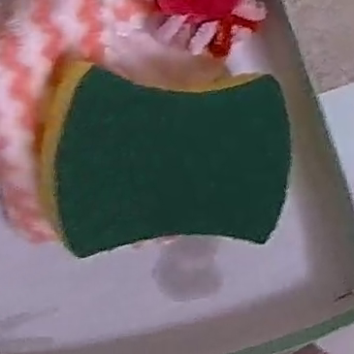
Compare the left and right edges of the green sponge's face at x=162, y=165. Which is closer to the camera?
The left edge.

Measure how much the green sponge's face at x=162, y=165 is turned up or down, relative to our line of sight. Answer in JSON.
{"direction": "down", "degrees": 11}

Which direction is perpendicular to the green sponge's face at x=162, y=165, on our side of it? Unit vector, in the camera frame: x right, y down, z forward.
(0.44, 0.18, -0.88)

